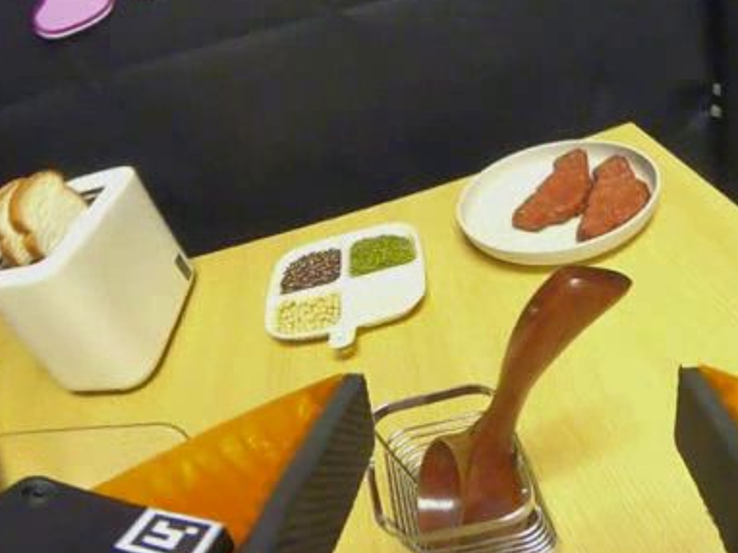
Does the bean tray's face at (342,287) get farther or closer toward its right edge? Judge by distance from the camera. Closer.
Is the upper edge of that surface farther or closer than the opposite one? Farther.
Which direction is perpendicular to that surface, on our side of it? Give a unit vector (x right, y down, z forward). [-0.35, -0.73, -0.59]
